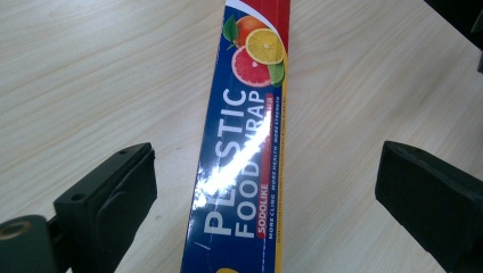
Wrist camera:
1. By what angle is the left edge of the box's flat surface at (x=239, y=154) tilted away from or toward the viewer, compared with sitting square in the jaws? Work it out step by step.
Normal (right, down, forward): [0.16, -0.36, -0.92]
Line between the fingertips: [1.00, 0.00, 0.00]
Result: 9° toward
